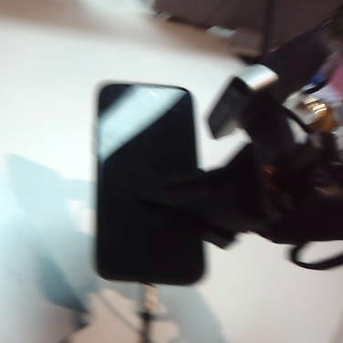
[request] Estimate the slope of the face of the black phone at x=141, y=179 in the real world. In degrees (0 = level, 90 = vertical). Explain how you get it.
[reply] Normal (right, down, forward): [0.26, -0.39, -0.88]
Up: [0.69, -0.59, -0.42]
Result: 39°
